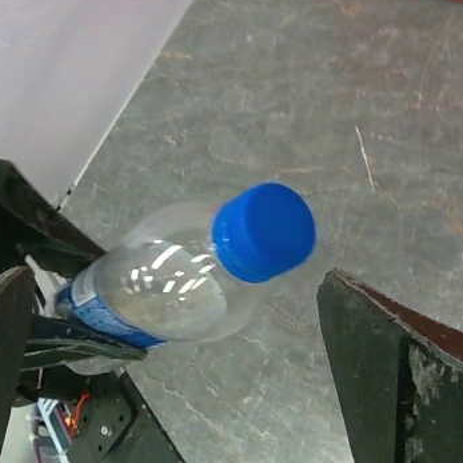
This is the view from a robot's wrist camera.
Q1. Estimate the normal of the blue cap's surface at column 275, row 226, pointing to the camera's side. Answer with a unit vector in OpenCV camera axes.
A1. x=0.44, y=-0.29, z=-0.85

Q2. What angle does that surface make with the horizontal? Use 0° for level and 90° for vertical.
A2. 62 degrees.

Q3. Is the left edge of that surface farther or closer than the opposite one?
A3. Closer.

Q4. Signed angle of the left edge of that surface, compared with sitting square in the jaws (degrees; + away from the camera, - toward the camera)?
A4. -21

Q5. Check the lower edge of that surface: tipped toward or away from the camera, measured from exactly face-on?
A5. Toward.

